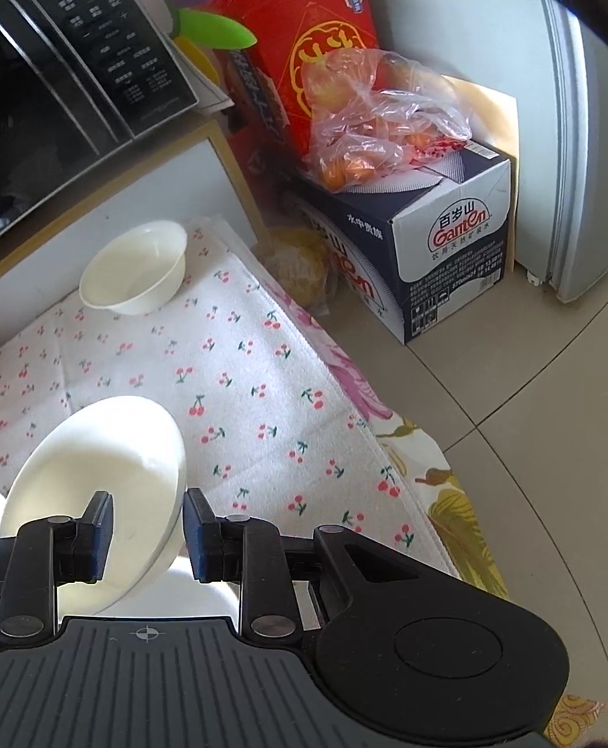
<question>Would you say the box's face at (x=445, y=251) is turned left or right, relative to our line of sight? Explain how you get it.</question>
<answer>Normal (right, down, forward): [0.45, 0.67, -0.59]
Result: Right</answer>
